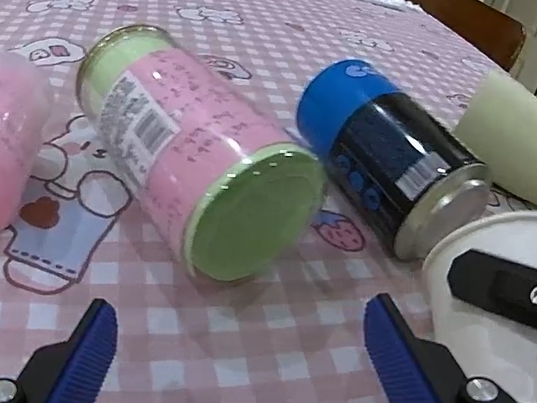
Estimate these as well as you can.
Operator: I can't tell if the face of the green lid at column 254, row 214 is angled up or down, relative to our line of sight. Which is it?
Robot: Down
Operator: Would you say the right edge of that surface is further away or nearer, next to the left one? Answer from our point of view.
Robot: Further away
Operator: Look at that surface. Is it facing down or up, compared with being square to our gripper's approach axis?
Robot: Down
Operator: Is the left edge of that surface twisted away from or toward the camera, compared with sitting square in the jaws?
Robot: Toward
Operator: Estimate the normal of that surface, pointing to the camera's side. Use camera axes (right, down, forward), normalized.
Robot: x=0.61, y=0.57, z=-0.55
